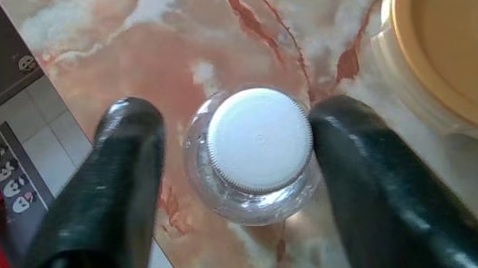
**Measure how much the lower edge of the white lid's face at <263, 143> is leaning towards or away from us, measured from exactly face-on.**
towards by 11 degrees

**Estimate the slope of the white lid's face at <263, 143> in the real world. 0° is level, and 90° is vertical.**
2 degrees

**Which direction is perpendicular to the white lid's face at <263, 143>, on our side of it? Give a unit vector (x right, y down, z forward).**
x=-0.02, y=-0.21, z=-0.98

